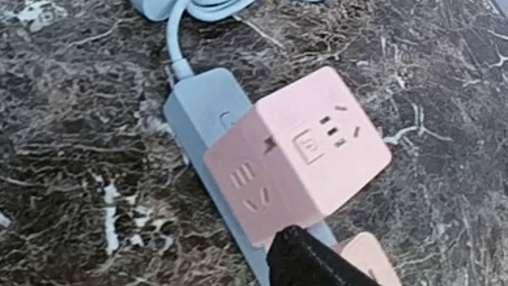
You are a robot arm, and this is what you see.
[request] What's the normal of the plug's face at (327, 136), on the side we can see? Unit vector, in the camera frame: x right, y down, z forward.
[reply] x=0.48, y=-0.41, z=-0.78
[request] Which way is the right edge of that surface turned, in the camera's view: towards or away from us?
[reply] away
